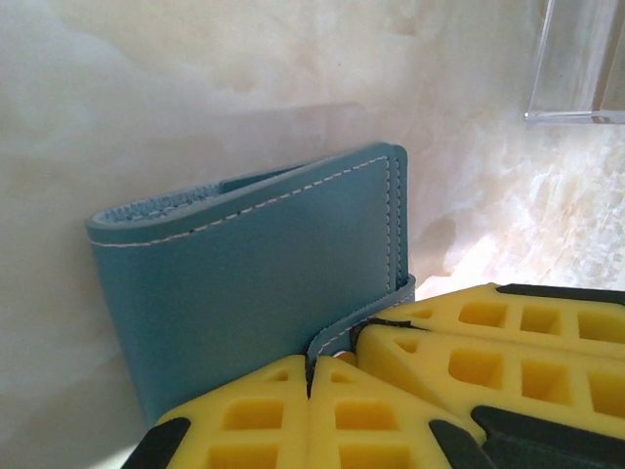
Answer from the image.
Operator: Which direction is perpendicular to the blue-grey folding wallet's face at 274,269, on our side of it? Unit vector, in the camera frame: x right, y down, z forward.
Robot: x=0.62, y=0.21, z=-0.75
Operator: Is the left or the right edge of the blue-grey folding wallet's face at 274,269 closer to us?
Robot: left
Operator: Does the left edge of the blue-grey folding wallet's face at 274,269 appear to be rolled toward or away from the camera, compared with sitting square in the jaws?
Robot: toward
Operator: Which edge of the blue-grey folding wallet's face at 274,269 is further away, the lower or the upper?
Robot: lower
